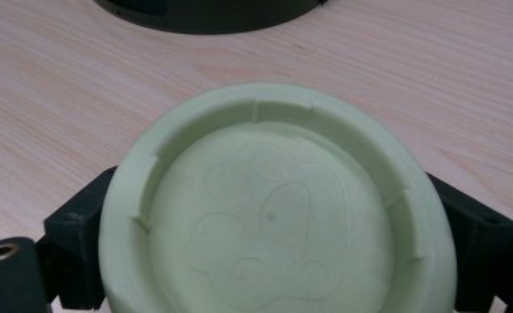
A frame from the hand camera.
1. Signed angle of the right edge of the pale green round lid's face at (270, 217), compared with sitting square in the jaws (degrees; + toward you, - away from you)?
0
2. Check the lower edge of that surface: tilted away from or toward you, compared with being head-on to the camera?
Toward
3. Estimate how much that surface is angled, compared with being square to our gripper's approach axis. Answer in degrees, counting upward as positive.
42
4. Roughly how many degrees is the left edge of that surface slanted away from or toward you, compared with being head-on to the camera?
Toward by 7°
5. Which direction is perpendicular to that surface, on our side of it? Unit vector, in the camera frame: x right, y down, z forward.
(0.08, -0.41, -0.91)
